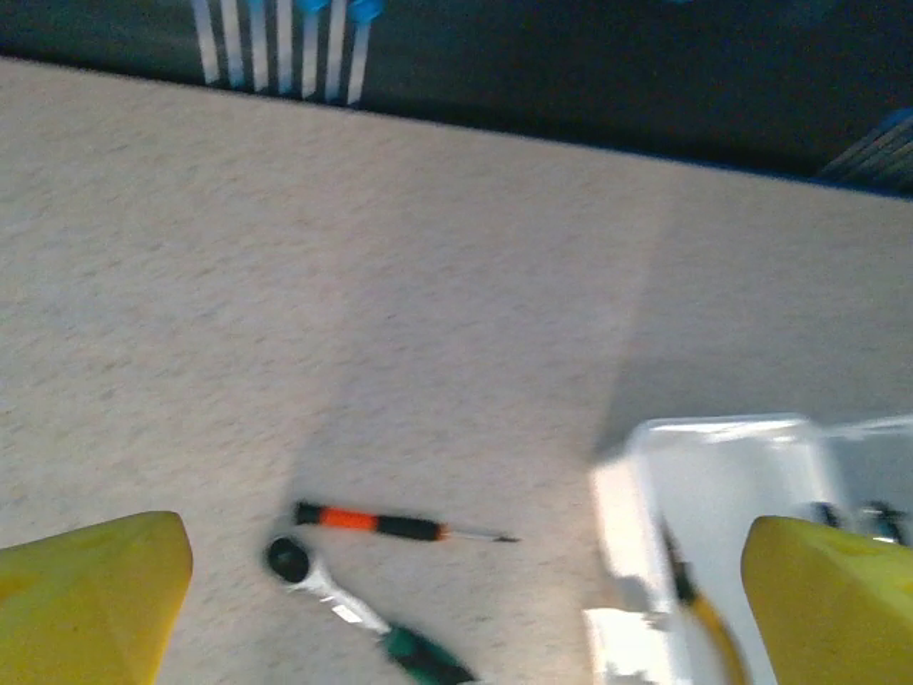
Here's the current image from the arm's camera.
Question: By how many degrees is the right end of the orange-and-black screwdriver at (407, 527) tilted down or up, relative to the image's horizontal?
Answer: Down by 7 degrees

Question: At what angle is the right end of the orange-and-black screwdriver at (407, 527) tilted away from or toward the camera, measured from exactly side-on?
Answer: Away by 17 degrees

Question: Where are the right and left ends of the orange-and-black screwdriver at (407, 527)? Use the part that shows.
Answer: (518, 540) and (294, 512)

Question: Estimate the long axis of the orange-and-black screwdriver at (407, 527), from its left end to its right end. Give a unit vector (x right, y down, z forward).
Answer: [0.93, 0.22, 0.30]

